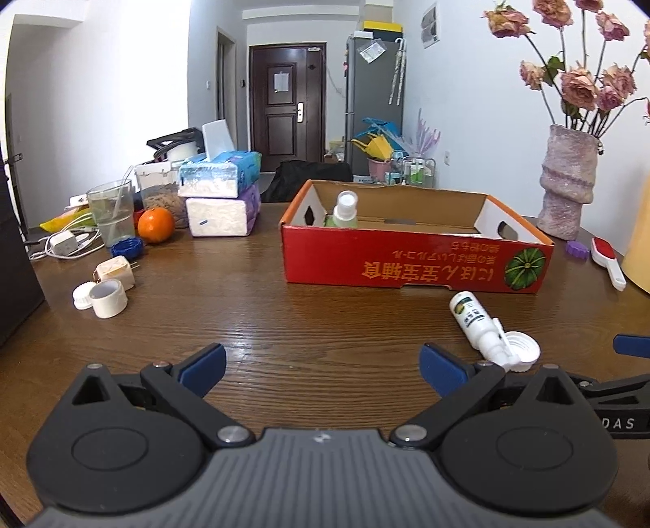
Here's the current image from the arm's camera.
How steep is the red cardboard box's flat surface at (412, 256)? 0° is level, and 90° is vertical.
87 deg
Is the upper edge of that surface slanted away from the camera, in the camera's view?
no
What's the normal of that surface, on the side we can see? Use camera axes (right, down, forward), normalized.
x=-0.08, y=0.52, z=-0.85
